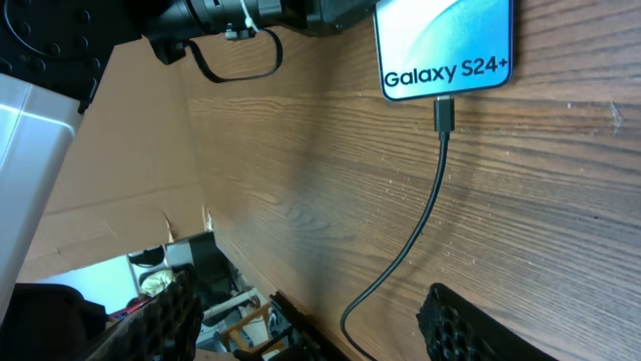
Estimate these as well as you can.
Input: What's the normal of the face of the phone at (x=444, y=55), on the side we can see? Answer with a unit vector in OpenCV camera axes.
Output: x=-0.29, y=0.36, z=-0.89
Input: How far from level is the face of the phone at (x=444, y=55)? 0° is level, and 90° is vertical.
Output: 37°
